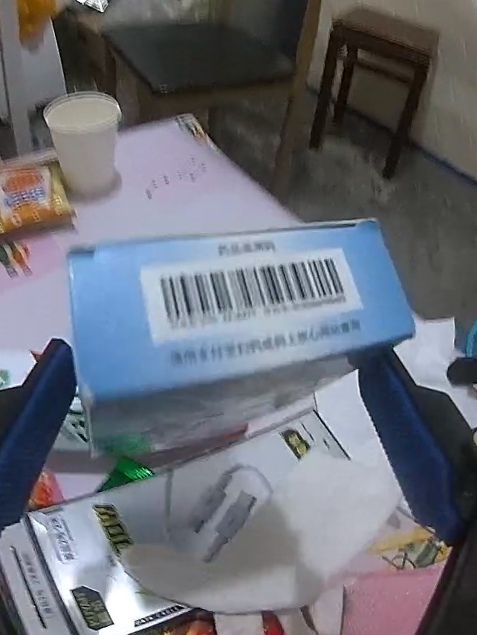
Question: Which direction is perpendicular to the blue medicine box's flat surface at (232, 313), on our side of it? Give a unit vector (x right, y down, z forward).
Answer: (0.31, -0.29, -0.91)

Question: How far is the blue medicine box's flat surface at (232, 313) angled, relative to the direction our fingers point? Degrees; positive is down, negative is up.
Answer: -43

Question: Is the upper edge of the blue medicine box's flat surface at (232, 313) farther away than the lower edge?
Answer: Yes.

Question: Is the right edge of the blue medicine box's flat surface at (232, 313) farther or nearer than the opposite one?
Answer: Farther.

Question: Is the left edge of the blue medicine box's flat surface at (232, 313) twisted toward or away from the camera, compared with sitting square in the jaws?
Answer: Toward.

